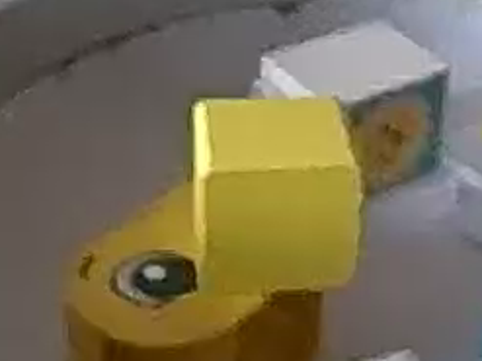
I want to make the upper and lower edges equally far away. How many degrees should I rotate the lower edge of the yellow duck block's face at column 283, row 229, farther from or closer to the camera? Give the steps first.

Normal (right, down, forward): [0.09, 0.54, -0.84]
Result: Turn it closer to the camera by 35 degrees.

